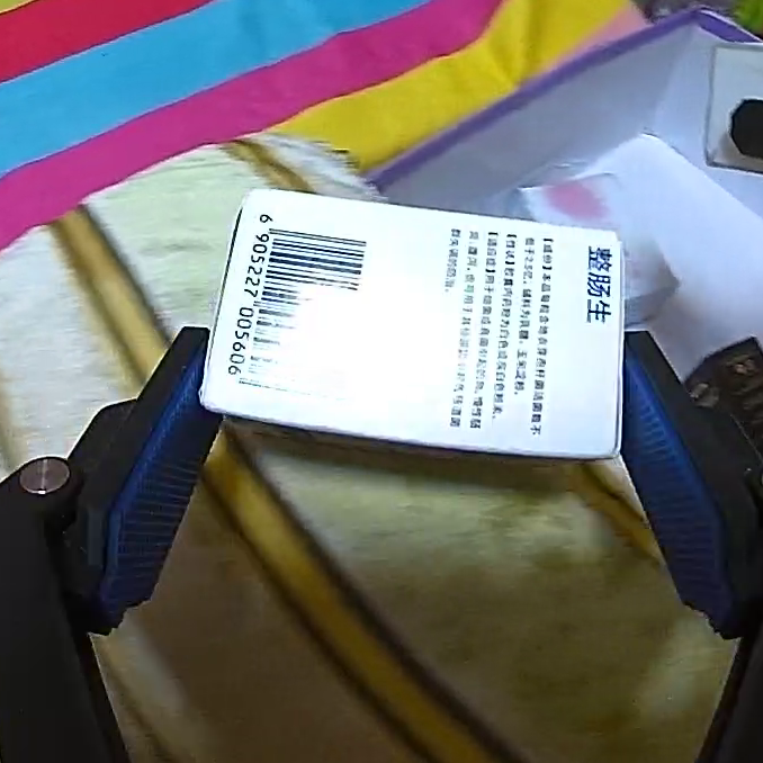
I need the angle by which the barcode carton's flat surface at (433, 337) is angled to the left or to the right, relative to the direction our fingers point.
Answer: 2° to the right
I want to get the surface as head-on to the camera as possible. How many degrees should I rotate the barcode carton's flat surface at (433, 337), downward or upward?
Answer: turn it 13° downward
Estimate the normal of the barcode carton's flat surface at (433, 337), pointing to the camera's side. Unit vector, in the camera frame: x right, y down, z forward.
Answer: x=0.00, y=-0.16, z=-0.99
